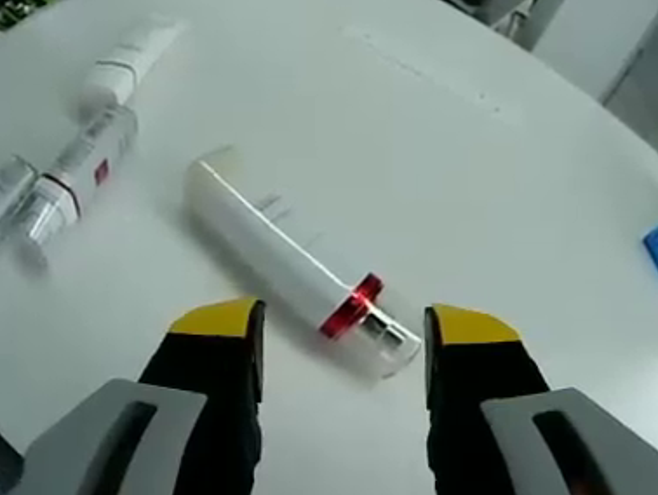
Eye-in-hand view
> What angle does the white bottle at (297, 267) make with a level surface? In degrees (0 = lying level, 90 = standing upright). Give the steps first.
Ends: left (193, 163); right (409, 360)
Axis, right to left (right, down, forward): [-0.74, -0.66, 0.11]
Up: [0.34, -0.51, -0.79]
Result: 0°.
